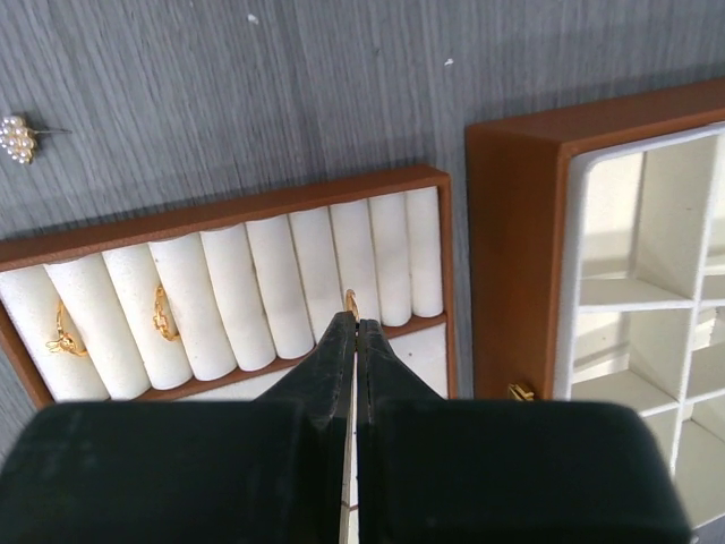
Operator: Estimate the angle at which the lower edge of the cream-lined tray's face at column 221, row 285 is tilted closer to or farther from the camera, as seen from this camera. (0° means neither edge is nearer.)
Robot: Farther by 24 degrees
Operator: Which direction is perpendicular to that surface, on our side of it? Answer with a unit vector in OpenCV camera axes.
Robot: [0.31, 0.39, -0.87]
